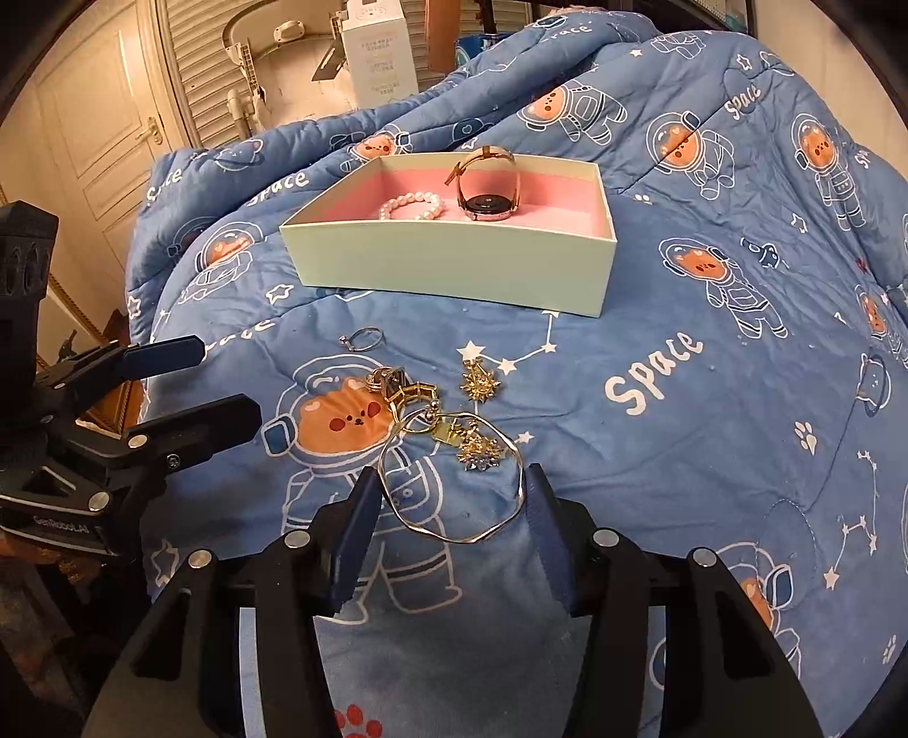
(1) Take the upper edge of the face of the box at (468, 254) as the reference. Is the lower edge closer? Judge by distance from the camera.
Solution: No.
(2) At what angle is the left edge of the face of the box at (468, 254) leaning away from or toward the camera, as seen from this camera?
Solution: Away from the camera by 17 degrees.
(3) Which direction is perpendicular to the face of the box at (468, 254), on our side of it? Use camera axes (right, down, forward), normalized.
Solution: x=-0.27, y=0.74, z=-0.61
